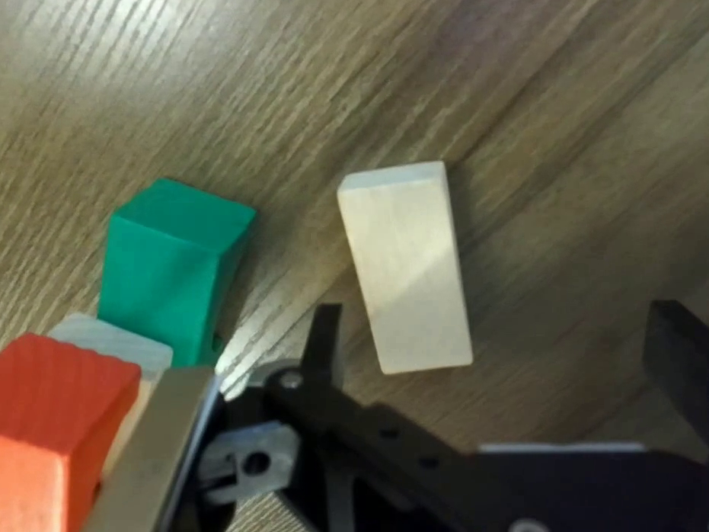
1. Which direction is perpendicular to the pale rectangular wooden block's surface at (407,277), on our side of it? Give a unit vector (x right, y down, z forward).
x=-0.13, y=0.44, z=-0.89
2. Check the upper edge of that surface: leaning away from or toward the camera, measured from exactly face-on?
Toward the camera.
